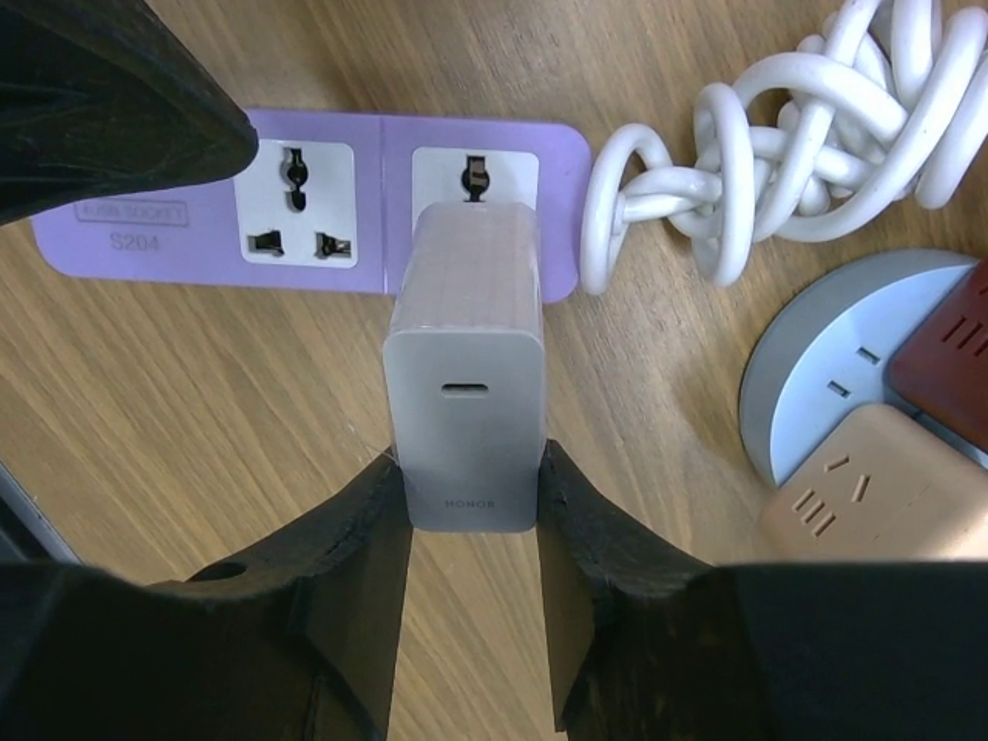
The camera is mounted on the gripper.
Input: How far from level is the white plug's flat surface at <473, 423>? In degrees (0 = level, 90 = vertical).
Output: 14 degrees.
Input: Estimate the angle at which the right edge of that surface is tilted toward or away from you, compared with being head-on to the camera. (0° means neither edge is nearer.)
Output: Toward by 5 degrees.
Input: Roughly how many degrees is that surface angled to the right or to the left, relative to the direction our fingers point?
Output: Left by 2 degrees.
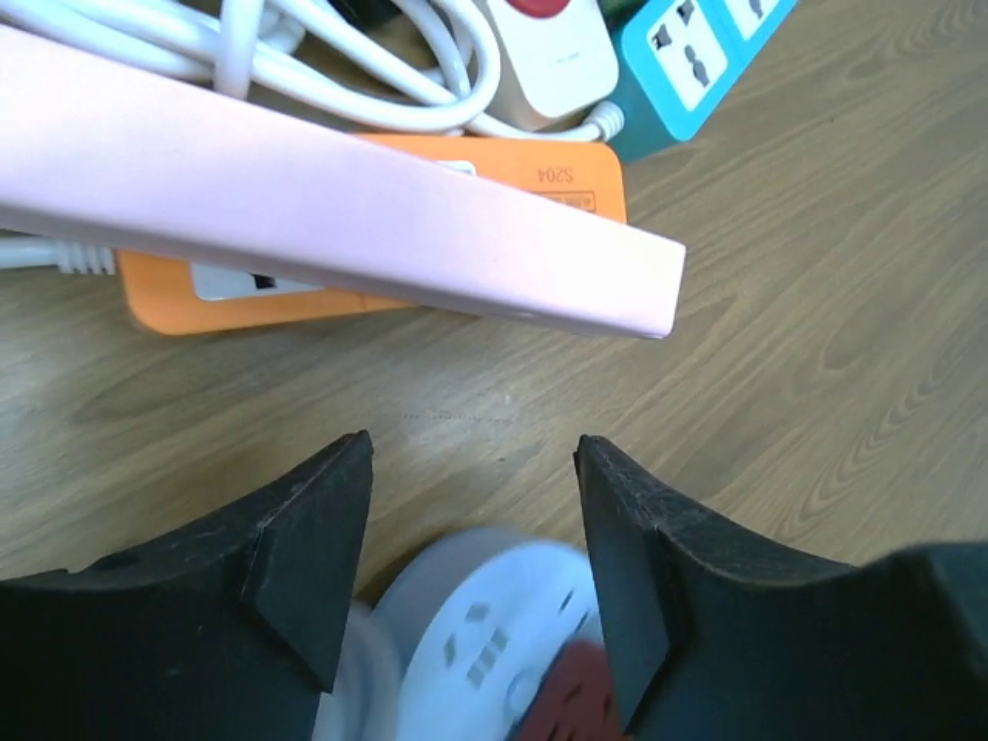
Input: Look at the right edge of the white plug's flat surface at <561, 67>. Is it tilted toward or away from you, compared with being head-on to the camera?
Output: Away.
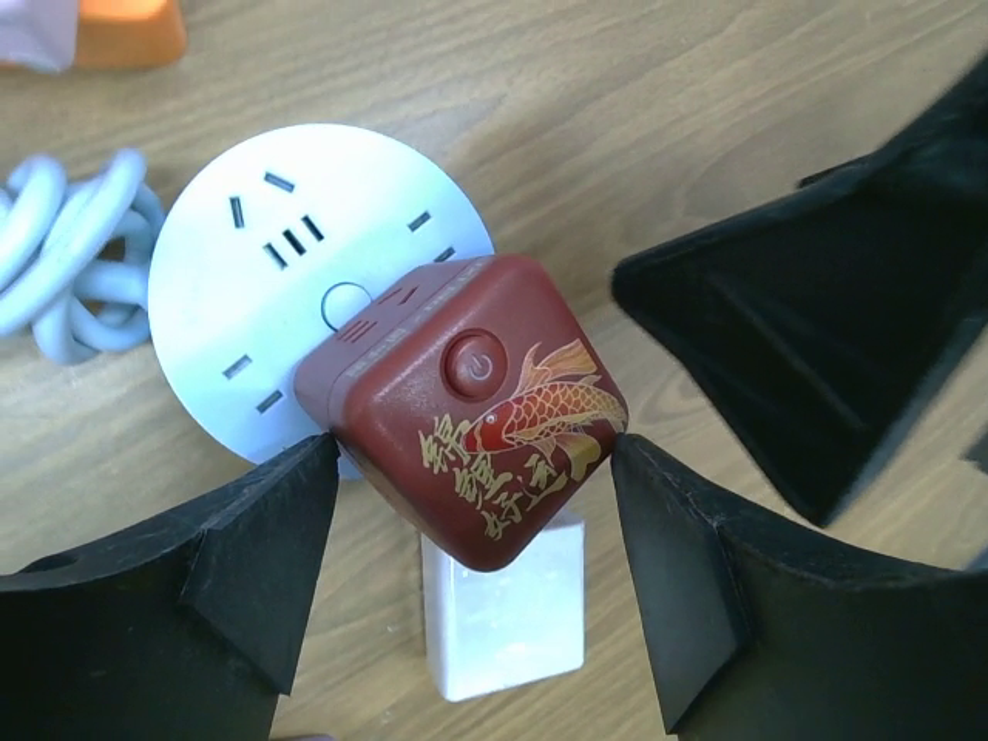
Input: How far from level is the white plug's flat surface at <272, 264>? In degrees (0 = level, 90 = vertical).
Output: 5 degrees.
